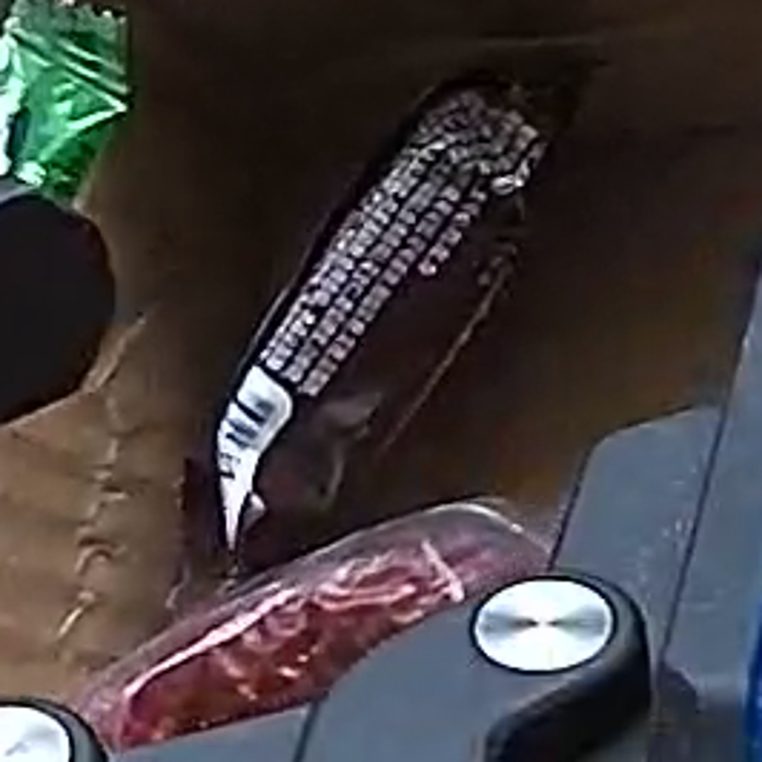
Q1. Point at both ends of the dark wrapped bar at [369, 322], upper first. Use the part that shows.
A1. [529, 73] and [215, 572]

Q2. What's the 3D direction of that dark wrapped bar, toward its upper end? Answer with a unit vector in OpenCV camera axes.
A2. (0.54, -0.84, -0.05)

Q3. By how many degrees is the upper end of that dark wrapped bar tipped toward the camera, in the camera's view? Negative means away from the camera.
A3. 1

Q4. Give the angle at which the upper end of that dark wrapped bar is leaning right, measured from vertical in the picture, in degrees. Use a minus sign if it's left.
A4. 32

